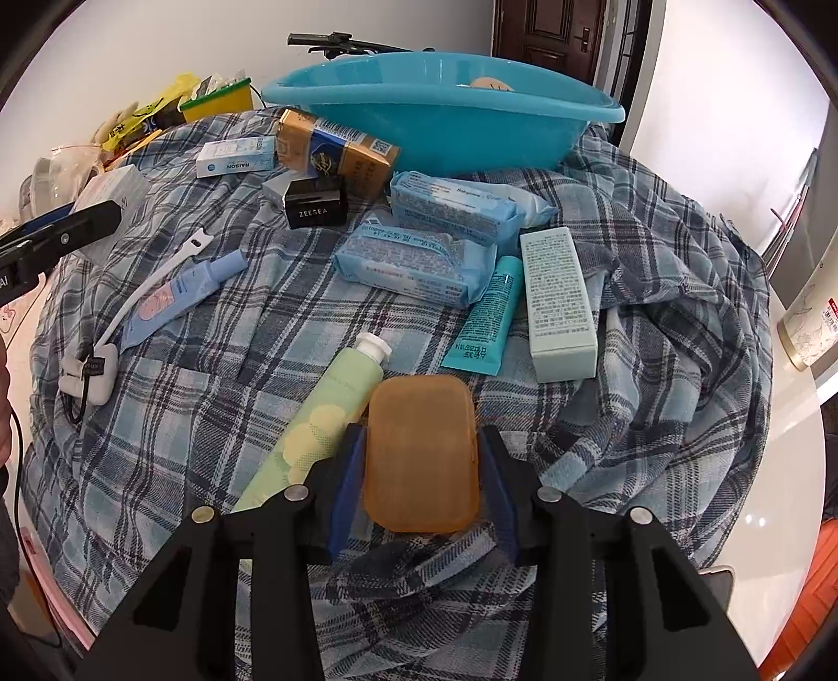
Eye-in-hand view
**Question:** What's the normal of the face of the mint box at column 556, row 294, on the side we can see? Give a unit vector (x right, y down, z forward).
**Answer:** x=-0.42, y=-0.56, z=-0.71

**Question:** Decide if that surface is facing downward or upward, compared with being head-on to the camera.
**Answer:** Up.

